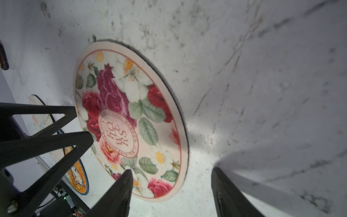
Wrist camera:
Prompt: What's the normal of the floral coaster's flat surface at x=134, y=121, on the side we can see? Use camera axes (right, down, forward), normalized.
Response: x=-0.46, y=0.31, z=-0.83

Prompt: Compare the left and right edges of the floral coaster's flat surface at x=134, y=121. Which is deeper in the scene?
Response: left

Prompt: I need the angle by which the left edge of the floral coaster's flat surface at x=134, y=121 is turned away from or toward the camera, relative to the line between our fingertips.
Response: away by 28°

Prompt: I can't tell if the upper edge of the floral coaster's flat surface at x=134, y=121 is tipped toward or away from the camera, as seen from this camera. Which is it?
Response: toward

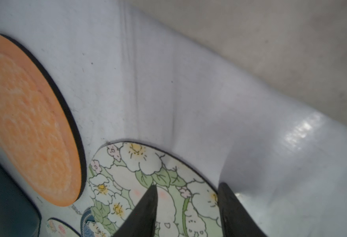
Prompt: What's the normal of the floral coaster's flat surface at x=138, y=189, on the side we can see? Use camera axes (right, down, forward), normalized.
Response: x=-0.45, y=0.31, z=-0.84

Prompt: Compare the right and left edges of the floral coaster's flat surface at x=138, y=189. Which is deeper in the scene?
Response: left

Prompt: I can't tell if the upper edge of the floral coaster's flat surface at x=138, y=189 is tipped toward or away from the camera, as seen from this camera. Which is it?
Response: toward

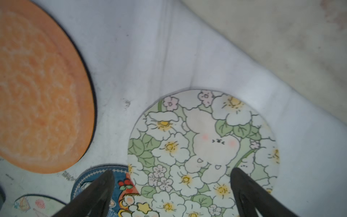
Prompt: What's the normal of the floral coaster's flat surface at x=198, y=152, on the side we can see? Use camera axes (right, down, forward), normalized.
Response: x=-0.10, y=0.27, z=-0.96

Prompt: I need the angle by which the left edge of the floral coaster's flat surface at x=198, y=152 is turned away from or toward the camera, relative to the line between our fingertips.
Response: away by 6°

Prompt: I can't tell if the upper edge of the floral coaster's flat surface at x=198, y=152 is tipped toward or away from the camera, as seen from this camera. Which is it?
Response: toward

